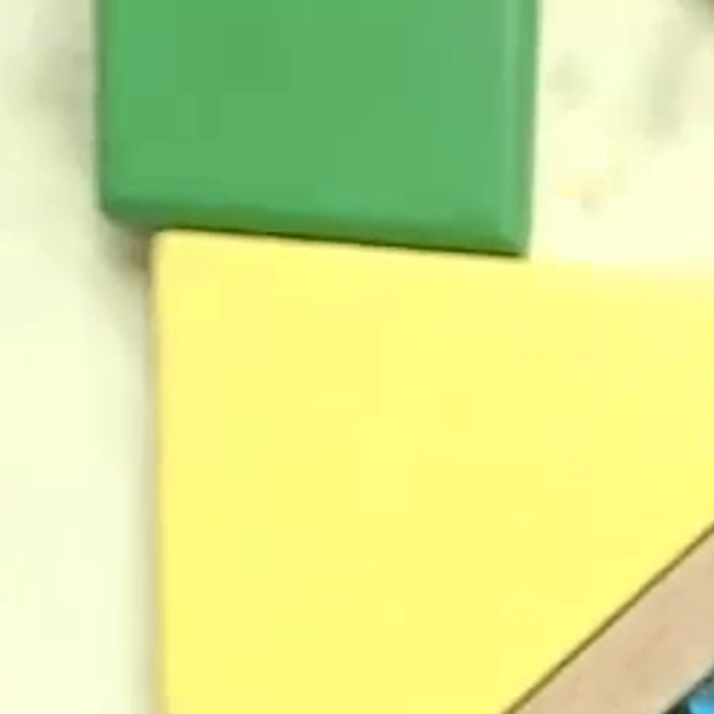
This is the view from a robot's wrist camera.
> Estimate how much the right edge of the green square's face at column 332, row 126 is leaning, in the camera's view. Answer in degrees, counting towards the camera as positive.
12
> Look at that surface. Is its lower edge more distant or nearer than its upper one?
nearer
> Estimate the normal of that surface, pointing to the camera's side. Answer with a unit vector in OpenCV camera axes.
(-0.19, -0.11, -0.98)
